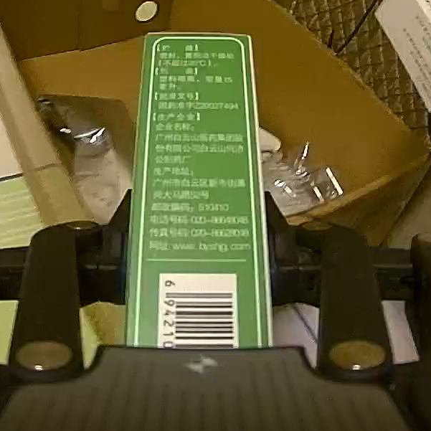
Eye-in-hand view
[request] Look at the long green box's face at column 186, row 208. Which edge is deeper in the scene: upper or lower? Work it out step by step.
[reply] Normal (right, down, forward): (0.03, -0.40, -0.91)
Result: upper
